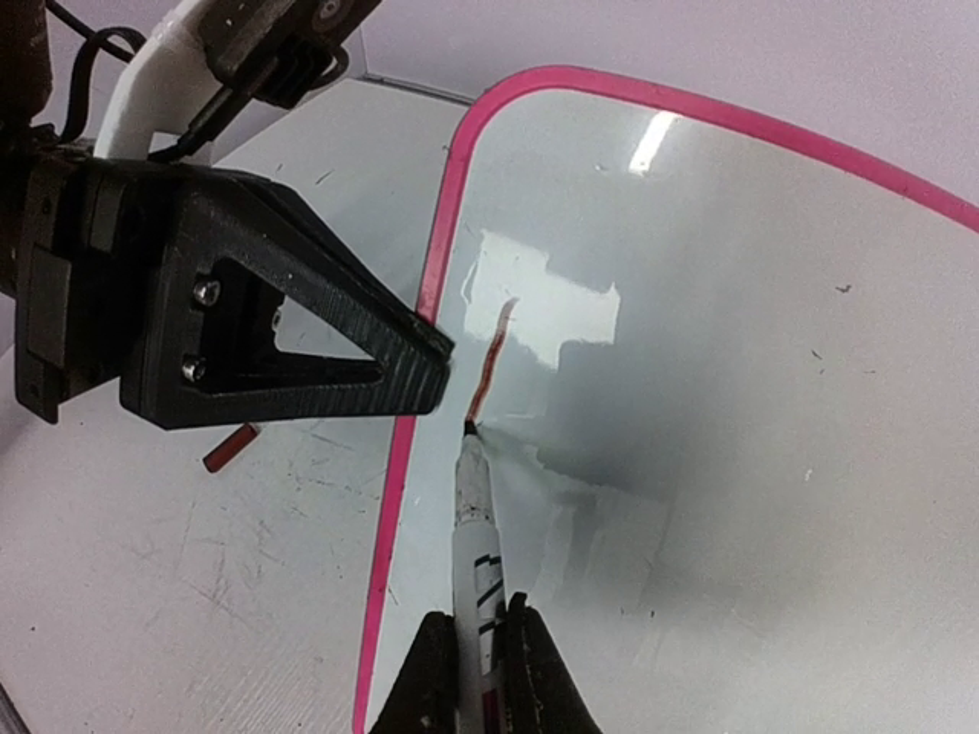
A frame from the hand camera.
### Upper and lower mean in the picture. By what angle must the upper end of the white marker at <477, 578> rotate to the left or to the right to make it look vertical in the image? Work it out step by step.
Ends: upper <471, 422>; lower <482, 733>
Result: turn it to the right by 2°

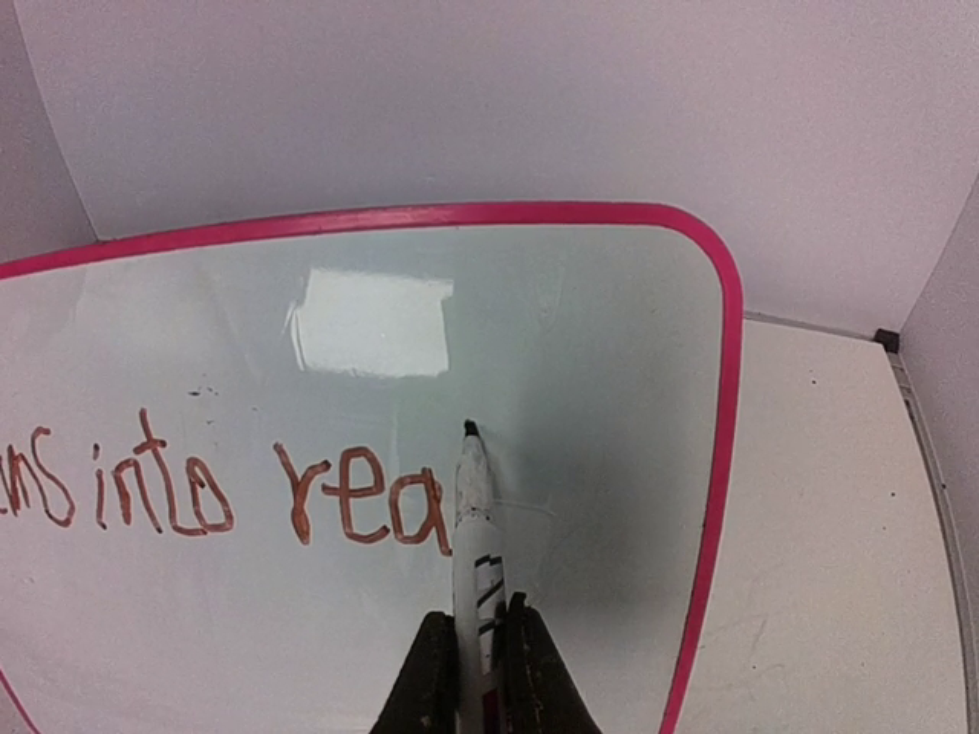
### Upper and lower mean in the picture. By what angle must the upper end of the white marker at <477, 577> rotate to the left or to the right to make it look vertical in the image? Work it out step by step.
Ends: upper <469, 421>; lower <486, 733>
Result: turn it to the right by 3°

